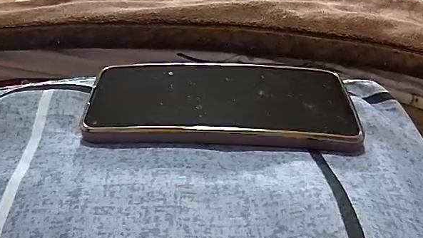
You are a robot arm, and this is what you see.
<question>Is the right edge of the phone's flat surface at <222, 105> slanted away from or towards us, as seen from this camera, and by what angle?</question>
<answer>away by 2°</answer>
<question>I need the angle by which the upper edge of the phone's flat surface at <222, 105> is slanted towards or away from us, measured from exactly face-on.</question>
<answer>away by 56°</answer>
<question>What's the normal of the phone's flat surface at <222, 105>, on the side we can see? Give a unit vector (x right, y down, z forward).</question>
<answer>x=0.00, y=-0.81, z=-0.58</answer>
